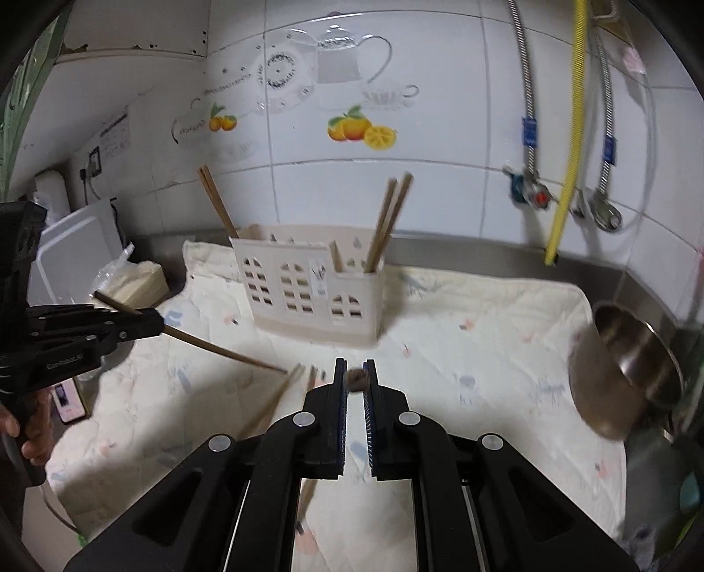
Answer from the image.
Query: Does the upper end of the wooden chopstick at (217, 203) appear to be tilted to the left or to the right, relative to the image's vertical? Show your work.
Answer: Ends: upper (201, 167); lower (235, 239)
Result: to the left
